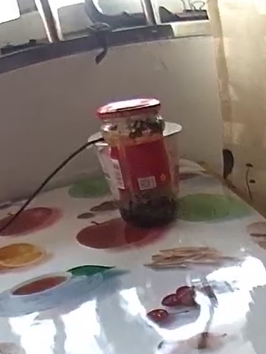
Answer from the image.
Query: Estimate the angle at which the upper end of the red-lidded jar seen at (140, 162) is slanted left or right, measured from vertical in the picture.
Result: 9° left
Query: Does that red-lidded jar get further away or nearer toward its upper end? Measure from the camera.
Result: Nearer
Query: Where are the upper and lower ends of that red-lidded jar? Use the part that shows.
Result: (130, 99) and (150, 226)
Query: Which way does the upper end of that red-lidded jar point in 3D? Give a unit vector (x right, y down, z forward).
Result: x=-0.13, y=-0.95, z=-0.29
